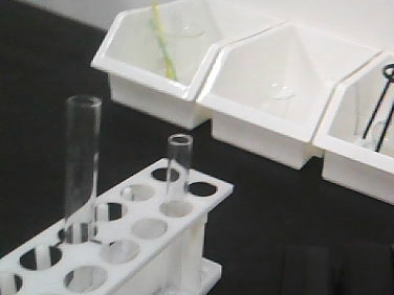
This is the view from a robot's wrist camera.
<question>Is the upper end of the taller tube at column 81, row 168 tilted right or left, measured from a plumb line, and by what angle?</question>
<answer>Right by 3°</answer>
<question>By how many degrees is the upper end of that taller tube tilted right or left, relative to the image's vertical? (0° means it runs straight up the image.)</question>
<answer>Right by 2°</answer>
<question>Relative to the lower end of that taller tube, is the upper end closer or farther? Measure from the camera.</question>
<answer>Closer</answer>
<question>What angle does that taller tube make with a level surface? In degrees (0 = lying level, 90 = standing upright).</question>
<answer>86°</answer>
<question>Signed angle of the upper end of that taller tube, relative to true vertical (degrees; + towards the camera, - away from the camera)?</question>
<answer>-3</answer>
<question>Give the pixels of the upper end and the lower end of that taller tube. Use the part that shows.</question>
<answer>column 83, row 95 and column 79, row 243</answer>
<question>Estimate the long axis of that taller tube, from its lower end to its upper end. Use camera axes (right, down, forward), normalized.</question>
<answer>(0.11, -0.88, -0.46)</answer>
